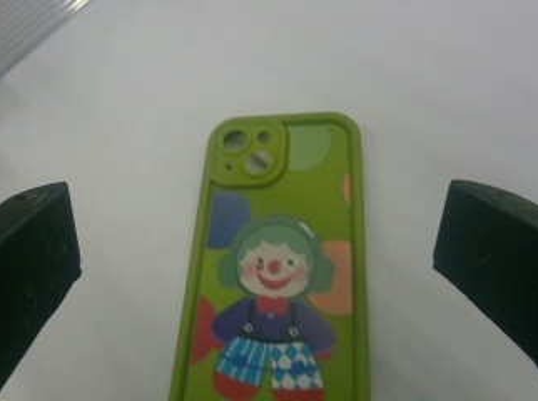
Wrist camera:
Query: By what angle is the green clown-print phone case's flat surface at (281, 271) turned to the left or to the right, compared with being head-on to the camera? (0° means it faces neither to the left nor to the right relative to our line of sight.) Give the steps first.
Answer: Normal (right, down, forward): [-0.14, -0.41, -0.90]
Result: 6 deg to the left
